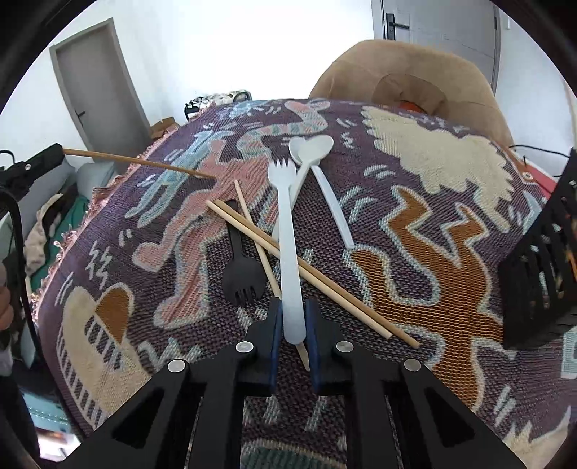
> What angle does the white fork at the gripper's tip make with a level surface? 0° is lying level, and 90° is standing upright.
4°
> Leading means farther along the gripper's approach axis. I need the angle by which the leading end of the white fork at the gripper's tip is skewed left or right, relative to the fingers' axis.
5° left
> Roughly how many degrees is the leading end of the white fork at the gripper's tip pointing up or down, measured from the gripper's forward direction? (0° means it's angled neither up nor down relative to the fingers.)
35° up
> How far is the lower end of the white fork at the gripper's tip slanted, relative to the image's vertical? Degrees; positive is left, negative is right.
-4
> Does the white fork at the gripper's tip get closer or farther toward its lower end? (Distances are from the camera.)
closer
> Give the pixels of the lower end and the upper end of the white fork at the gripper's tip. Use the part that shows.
(295, 344) and (281, 160)
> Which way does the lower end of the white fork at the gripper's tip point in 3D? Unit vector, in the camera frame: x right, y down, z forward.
[0.06, 0.72, -0.70]
